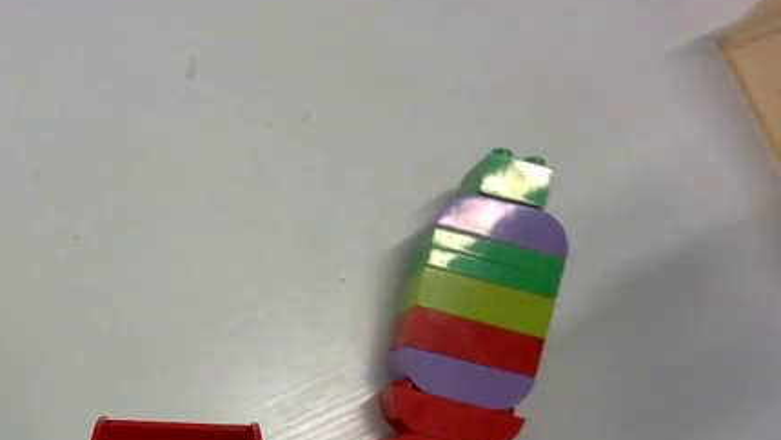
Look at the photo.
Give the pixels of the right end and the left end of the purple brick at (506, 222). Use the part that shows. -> (572, 240) and (442, 206)
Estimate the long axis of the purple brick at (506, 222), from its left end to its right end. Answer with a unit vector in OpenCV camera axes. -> [0.95, 0.27, 0.12]
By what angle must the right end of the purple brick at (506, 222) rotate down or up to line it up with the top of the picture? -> turn it up by 15 degrees
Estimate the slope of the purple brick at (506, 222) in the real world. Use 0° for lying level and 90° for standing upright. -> 1 degree
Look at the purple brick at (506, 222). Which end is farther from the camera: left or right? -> right
